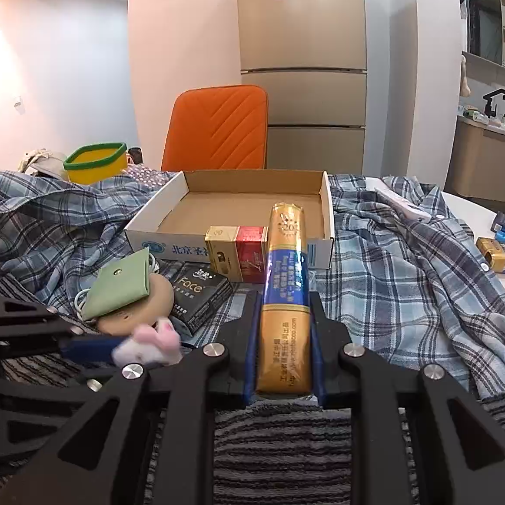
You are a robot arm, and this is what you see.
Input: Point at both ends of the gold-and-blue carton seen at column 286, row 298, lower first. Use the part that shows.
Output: column 284, row 393 and column 287, row 203
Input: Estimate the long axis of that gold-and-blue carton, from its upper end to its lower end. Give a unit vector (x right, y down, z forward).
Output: x=-0.08, y=0.83, z=-0.55
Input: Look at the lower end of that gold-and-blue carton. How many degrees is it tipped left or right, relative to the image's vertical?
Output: Left by 1°.
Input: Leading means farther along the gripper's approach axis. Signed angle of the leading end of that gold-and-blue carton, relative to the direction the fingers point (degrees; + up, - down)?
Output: 37
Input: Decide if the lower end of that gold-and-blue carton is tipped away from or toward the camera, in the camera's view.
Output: Toward.
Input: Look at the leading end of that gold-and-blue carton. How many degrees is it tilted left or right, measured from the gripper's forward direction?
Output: Right by 2°.
